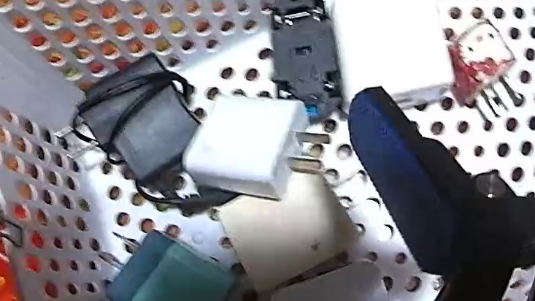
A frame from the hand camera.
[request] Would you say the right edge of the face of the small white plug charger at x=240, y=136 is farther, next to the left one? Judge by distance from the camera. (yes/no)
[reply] no
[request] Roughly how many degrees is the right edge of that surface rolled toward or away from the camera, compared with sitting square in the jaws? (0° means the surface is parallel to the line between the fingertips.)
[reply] toward the camera by 23°
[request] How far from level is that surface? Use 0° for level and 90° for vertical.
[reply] 9°
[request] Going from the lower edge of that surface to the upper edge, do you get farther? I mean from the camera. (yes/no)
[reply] yes
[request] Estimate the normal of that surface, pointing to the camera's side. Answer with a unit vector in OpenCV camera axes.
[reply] [-0.20, -0.38, -0.90]
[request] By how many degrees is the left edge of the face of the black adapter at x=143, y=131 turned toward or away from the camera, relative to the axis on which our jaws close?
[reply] away from the camera by 6°
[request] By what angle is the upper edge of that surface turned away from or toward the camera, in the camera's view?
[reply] away from the camera by 7°
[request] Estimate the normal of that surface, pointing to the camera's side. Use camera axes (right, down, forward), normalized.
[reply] [0.13, -0.08, -0.99]
